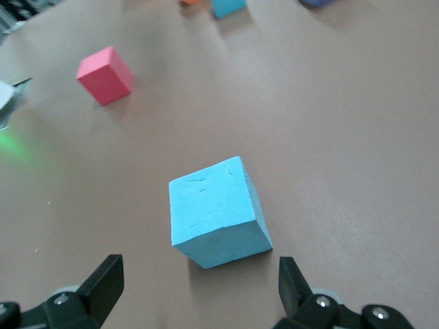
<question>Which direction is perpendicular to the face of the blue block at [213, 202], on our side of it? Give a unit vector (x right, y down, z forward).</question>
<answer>[-0.35, -0.55, -0.76]</answer>
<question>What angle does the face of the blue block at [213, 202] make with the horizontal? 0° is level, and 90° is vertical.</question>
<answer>0 degrees.</answer>
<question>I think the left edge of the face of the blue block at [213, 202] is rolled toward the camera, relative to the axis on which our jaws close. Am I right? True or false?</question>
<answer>False.</answer>
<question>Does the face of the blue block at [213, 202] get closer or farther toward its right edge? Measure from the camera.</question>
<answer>Closer.</answer>
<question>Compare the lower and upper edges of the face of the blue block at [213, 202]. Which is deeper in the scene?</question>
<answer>Upper.</answer>
